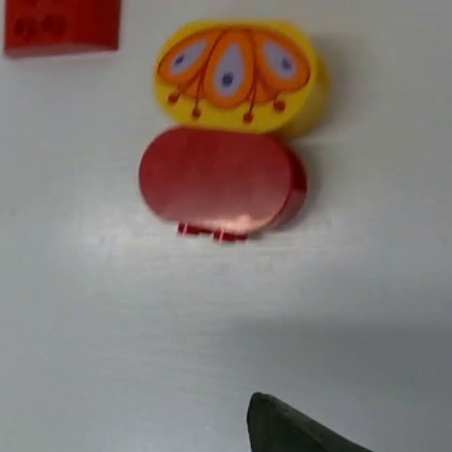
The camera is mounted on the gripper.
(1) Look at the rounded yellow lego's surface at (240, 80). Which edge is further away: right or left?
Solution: left
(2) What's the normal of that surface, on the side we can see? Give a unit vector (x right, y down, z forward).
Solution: [-0.30, -0.01, -0.95]
